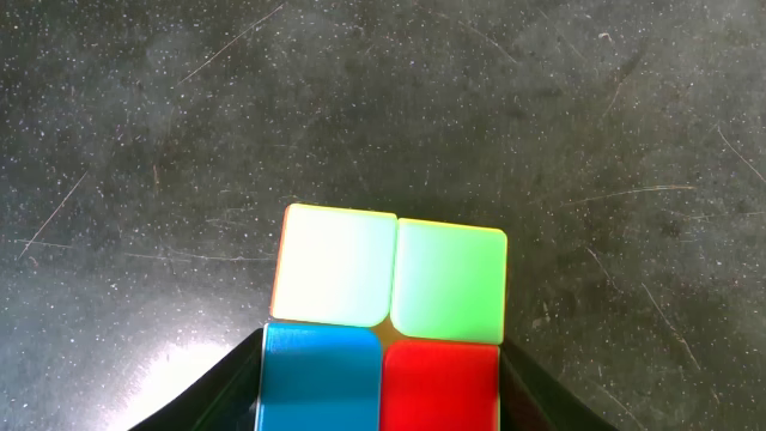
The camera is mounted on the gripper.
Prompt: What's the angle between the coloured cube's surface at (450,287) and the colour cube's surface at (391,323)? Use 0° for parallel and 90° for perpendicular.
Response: 2°

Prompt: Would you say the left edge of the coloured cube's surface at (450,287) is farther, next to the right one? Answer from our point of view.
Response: nope

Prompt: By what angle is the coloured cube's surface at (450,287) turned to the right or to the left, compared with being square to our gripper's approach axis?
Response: to the right by 7°

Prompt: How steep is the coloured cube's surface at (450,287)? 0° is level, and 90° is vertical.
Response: 2°

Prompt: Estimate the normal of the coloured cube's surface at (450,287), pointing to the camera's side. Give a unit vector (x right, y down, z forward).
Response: x=0.09, y=-0.21, z=-0.97

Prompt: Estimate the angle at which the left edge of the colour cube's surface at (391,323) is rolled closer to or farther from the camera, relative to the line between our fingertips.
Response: closer to the camera by 4°

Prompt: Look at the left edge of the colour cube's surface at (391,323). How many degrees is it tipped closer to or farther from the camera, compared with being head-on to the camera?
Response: closer to the camera by 5°

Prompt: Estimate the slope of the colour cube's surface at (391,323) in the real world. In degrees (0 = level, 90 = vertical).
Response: 1°

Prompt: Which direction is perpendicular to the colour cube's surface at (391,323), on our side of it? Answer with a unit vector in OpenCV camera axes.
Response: x=0.07, y=-0.21, z=-0.98

